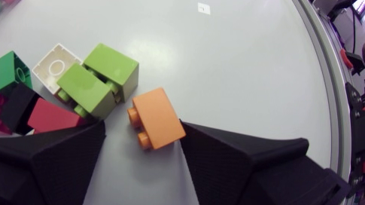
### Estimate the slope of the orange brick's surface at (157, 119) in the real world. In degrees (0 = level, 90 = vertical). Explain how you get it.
Normal (right, down, forward): [0.25, -0.34, -0.91]
Up: [0.25, -0.33, -0.91]
Result: 1°

